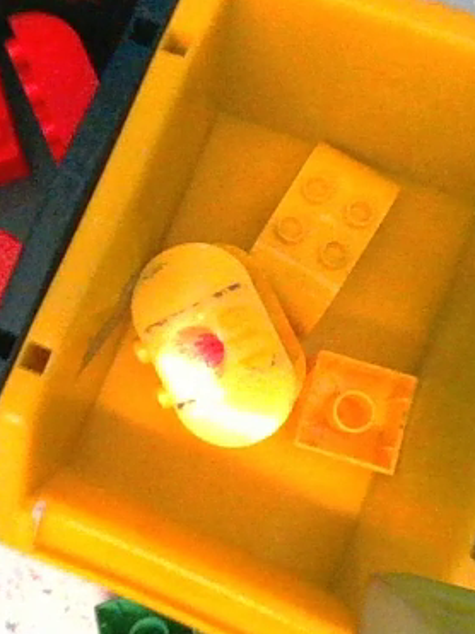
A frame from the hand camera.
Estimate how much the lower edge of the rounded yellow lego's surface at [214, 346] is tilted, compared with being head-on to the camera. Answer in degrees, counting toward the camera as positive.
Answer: 1
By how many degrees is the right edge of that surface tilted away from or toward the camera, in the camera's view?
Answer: 3° toward the camera
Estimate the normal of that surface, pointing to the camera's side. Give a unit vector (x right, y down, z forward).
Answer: [-0.02, -0.06, -1.00]
